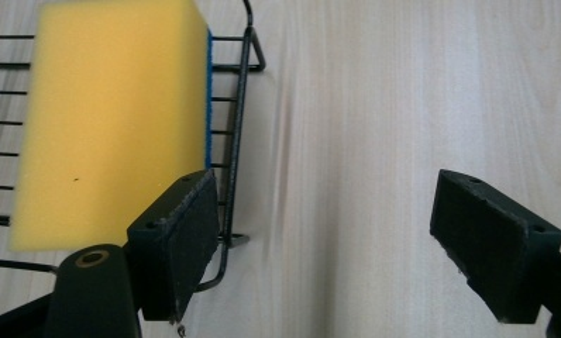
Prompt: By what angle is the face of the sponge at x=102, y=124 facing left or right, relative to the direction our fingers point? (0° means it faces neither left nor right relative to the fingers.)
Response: 4° left.

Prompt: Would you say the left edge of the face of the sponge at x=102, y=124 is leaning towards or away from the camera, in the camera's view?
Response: Away.

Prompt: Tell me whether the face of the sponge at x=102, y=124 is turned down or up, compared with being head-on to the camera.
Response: Up.

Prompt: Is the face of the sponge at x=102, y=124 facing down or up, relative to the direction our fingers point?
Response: Up.

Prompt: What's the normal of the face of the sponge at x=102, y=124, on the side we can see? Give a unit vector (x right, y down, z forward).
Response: [-0.13, -0.16, -0.98]

